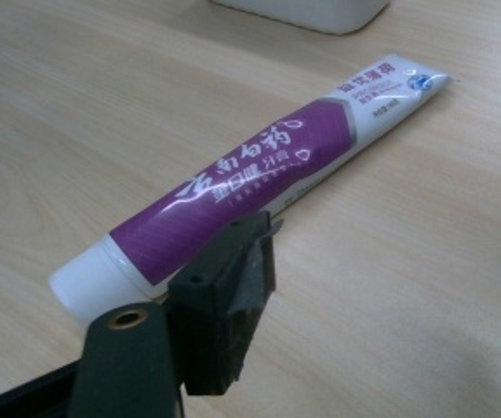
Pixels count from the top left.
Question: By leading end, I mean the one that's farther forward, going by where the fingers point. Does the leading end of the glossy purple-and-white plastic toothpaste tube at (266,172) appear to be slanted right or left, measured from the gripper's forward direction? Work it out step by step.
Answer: Ends: right (438,60); left (63,304)
Axis, left to right (right, down, forward): (0.80, -0.57, 0.21)
Fingers: (0.26, -0.31, 0.91)
Result: right

